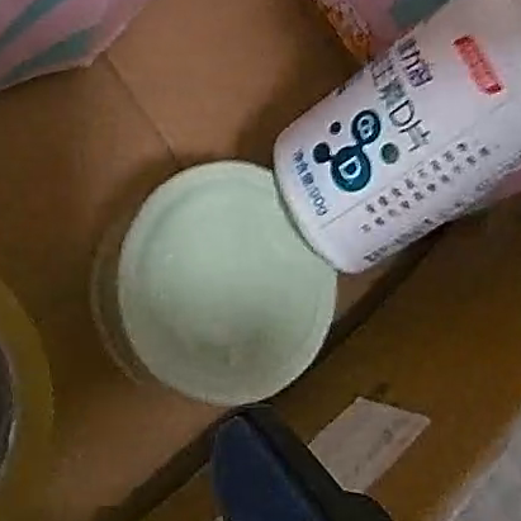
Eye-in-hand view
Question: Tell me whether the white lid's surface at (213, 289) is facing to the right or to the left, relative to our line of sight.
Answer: to the right

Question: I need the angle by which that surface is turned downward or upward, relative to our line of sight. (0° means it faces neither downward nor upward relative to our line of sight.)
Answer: upward by 3 degrees

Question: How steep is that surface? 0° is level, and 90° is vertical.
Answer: 6 degrees

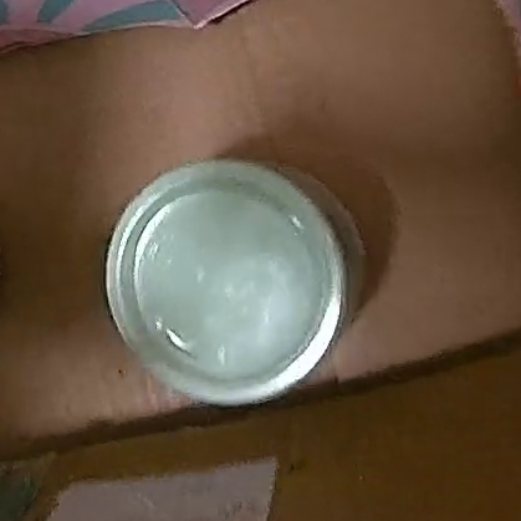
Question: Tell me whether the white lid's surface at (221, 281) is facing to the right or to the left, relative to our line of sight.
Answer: to the left

